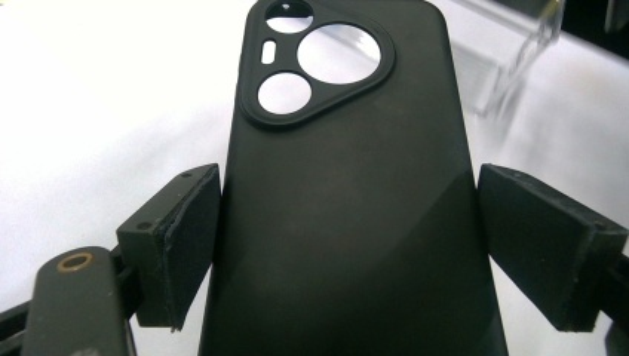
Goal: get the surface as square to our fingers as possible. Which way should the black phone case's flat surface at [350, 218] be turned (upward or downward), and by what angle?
turn it downward by 40°
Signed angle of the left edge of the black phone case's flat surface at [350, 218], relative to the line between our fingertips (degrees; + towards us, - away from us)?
-1
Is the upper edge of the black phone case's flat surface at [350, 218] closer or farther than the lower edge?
farther
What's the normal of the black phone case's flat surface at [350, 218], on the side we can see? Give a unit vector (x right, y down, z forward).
[-0.02, -0.39, -0.92]
